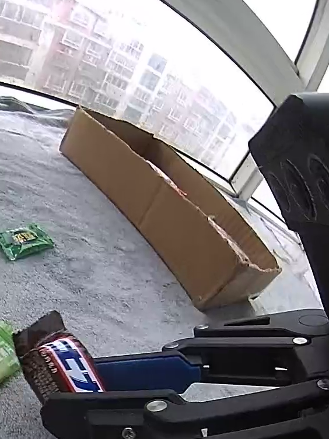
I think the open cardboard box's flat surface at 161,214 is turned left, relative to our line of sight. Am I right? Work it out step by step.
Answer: Normal (right, down, forward): x=-0.57, y=0.01, z=-0.83
Result: Yes.
